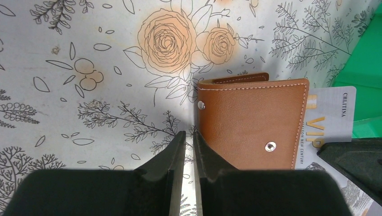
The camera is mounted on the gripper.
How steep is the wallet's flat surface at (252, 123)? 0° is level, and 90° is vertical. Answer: 25 deg.
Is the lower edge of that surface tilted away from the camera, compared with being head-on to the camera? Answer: Yes.
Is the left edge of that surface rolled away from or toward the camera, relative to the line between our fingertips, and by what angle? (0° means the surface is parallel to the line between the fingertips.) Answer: 3 deg toward.
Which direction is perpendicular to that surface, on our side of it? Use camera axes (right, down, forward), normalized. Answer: (0.05, 0.35, -0.94)
